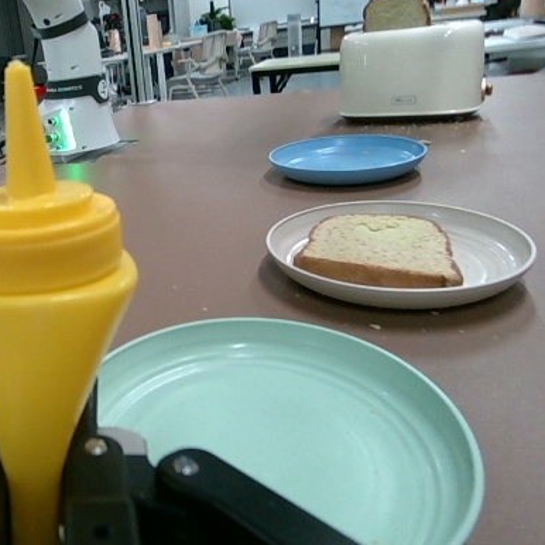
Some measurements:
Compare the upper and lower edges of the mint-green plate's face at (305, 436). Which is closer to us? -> Lower.
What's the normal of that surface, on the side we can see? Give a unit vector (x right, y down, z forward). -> x=-0.03, y=-0.90, z=-0.44
